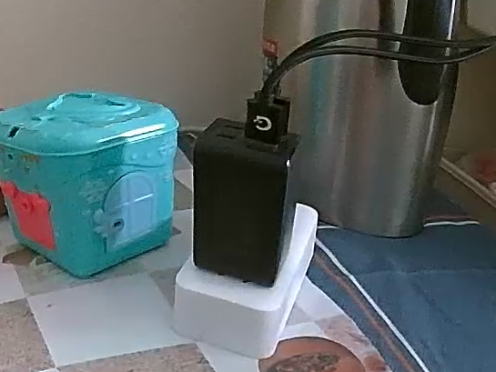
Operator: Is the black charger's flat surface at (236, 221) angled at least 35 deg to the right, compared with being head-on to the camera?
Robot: no
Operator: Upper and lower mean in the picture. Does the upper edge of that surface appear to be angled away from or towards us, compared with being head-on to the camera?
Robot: towards
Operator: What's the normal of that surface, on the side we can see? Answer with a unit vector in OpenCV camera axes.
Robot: [-0.20, 0.43, -0.88]
